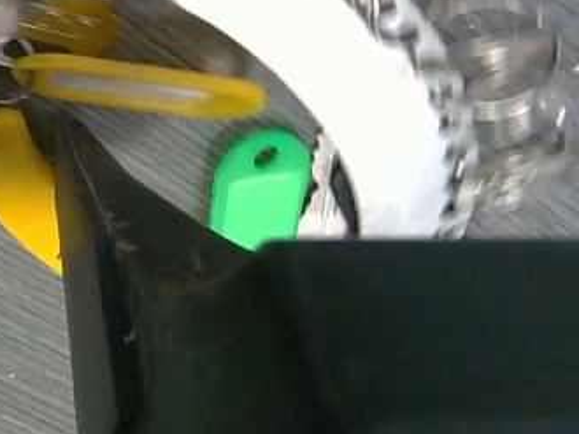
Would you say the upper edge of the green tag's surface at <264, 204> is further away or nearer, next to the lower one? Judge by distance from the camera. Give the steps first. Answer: Normal (right, down, forward): (0.21, 0.64, -0.74)
Result: Nearer.
